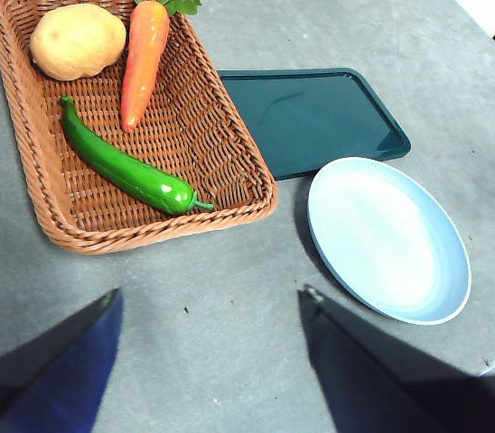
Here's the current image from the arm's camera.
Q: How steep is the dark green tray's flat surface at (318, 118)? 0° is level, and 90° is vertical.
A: 1°.
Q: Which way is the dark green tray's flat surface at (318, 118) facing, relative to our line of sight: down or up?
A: Up.
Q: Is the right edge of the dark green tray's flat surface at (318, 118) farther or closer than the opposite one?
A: Farther.
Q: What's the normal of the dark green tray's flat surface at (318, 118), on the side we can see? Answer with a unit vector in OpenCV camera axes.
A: x=0.38, y=-0.52, z=-0.76
